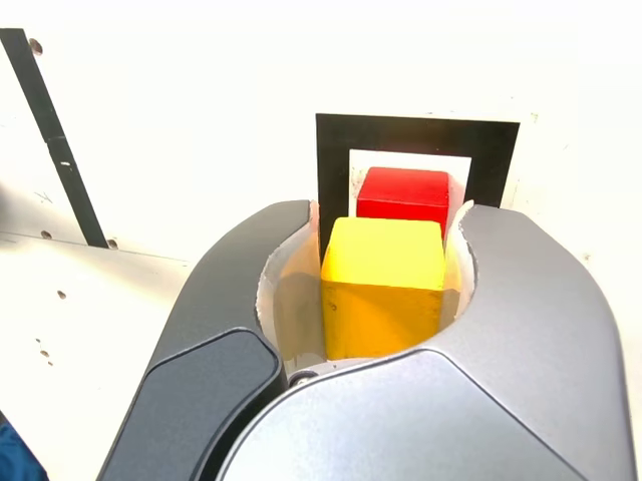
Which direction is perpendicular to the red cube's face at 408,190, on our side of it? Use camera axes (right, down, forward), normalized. x=-0.03, y=-0.84, z=-0.54
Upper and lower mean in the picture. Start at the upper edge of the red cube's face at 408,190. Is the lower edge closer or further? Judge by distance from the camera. closer
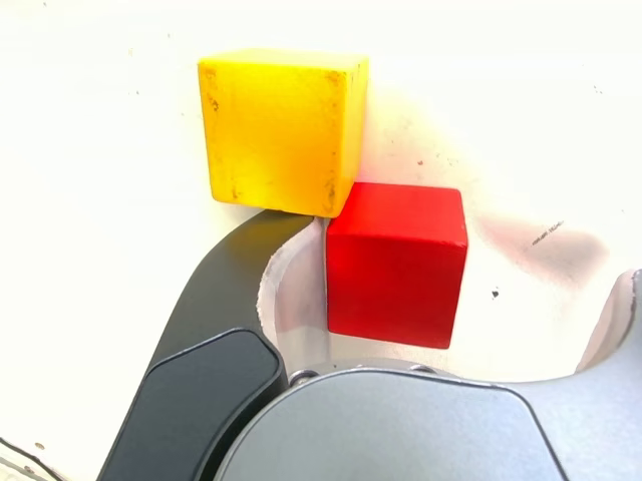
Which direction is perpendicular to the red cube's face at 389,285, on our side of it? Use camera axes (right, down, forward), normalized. x=-0.24, y=0.46, z=-0.86
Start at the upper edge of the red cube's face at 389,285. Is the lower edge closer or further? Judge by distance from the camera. further
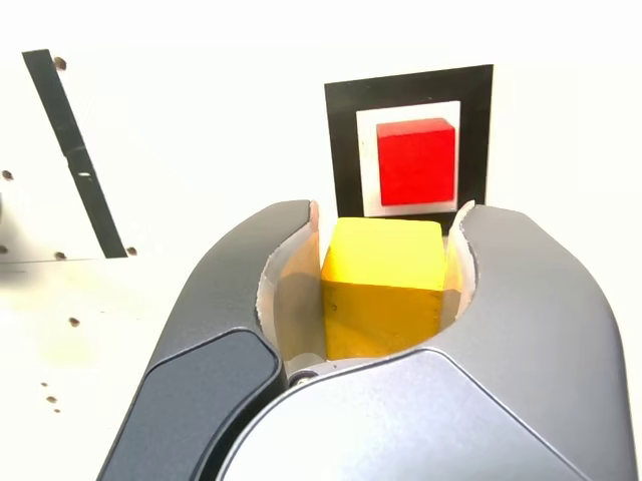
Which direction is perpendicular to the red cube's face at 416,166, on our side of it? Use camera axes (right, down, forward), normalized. x=-0.08, y=0.41, z=-0.91
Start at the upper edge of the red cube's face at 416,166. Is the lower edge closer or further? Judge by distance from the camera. further
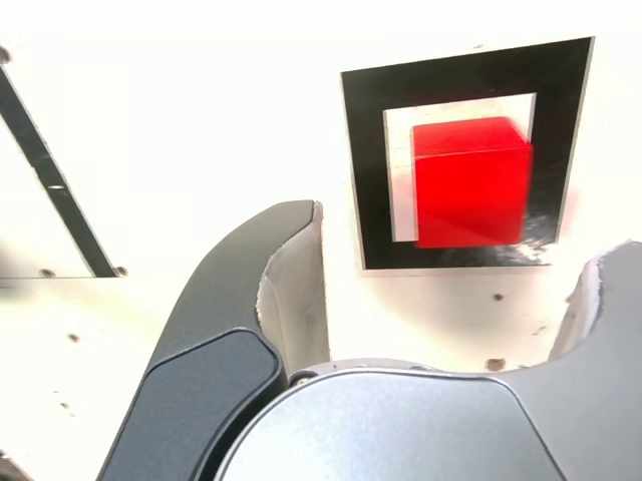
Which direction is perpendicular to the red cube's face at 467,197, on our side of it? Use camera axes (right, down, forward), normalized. x=-0.19, y=0.57, z=-0.80
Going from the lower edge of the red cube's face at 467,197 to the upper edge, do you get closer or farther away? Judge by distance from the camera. closer
